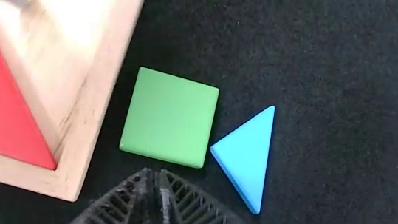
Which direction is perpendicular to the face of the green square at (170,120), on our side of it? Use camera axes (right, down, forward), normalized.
[0.19, -0.20, -0.96]
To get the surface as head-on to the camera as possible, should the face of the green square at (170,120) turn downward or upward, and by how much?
Turn it 10° downward
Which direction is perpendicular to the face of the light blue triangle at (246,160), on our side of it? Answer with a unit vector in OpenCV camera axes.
[0.18, -0.21, -0.96]
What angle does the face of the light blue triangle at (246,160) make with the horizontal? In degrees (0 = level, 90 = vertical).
1°
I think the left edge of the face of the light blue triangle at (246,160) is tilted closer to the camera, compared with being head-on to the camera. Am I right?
Yes
